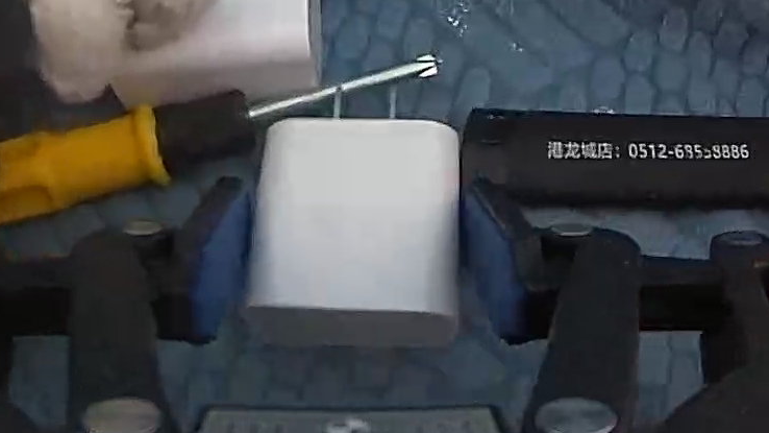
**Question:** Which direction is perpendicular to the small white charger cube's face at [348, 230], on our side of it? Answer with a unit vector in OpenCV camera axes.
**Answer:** (-0.01, -0.36, -0.93)

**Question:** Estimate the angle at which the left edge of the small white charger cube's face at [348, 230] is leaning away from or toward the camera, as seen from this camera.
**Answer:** 3° away from the camera

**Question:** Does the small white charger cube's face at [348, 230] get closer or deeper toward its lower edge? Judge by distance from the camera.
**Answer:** closer

